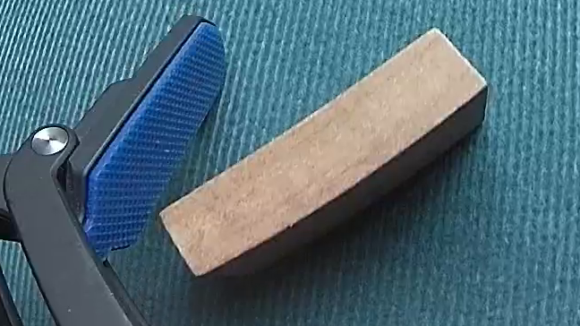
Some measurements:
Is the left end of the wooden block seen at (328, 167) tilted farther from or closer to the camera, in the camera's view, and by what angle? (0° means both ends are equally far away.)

farther from the camera by 7°

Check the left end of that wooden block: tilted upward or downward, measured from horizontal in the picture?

downward

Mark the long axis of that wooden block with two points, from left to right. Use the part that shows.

(182, 258) and (469, 62)

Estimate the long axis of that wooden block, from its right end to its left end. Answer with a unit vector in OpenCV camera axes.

(-0.80, 0.57, 0.15)

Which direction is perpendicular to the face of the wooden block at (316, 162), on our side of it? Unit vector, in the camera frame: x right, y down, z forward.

(-0.26, -0.07, -0.96)

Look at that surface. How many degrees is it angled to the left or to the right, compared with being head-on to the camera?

to the left by 12°

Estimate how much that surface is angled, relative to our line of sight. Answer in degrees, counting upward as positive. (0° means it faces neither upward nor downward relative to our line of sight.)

4

